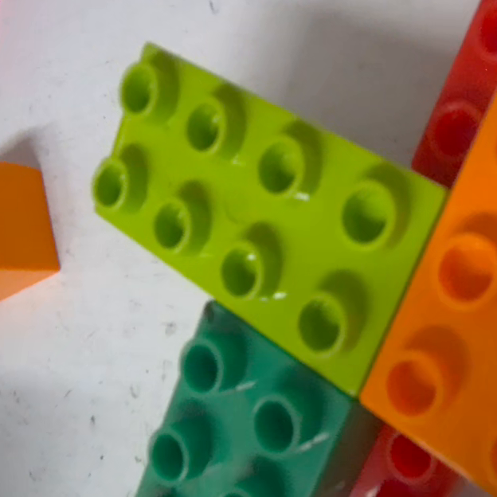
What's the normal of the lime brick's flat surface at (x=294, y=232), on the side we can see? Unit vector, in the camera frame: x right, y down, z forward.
(-0.61, -0.06, -0.79)
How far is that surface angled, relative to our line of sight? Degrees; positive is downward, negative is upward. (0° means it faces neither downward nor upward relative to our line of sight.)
-6
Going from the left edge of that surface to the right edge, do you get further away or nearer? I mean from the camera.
Nearer.
